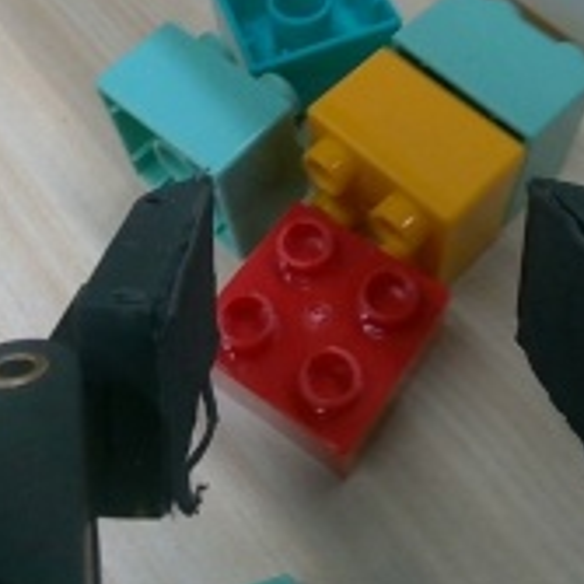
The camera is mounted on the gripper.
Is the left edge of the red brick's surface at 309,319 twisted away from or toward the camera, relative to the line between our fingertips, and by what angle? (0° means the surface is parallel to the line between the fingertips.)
4° away from the camera

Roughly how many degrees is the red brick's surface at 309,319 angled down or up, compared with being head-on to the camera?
18° up

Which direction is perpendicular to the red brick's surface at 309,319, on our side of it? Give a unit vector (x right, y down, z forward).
x=-0.07, y=-0.34, z=-0.94

